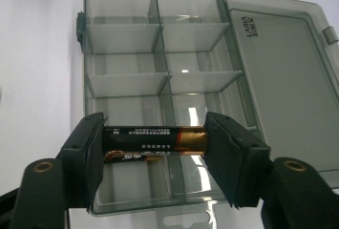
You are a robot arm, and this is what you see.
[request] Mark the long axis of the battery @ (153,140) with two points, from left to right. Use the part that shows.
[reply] (102,137) and (206,143)
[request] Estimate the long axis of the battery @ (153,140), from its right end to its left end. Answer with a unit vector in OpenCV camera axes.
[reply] x=-0.98, y=-0.06, z=-0.17
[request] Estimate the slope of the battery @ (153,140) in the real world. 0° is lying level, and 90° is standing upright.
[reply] 3 degrees
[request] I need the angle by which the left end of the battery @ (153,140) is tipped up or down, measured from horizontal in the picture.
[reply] 3 degrees up
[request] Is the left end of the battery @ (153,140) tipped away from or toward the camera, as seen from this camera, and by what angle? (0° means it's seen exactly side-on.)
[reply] 6 degrees toward the camera
